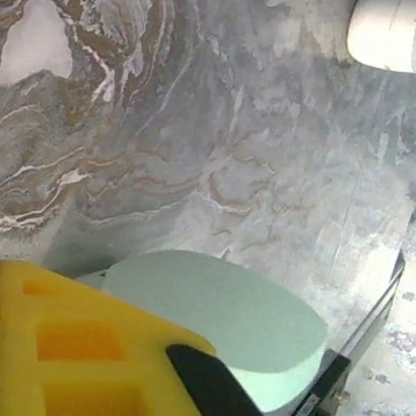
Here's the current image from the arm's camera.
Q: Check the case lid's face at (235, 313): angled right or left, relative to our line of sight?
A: Right
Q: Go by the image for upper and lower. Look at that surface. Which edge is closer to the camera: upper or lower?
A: The lower edge
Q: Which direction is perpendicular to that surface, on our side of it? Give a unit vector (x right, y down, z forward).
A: x=0.27, y=-0.90, z=-0.34
